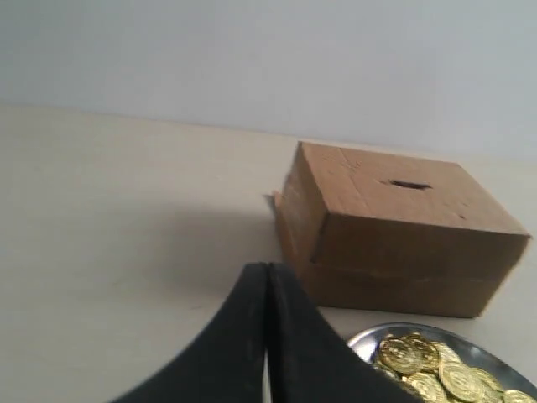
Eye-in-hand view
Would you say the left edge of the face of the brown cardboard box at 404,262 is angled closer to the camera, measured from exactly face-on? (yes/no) yes
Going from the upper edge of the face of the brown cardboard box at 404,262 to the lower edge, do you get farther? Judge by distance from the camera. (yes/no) yes
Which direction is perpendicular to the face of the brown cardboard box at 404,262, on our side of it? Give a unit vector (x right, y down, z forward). x=0.11, y=0.56, z=-0.82
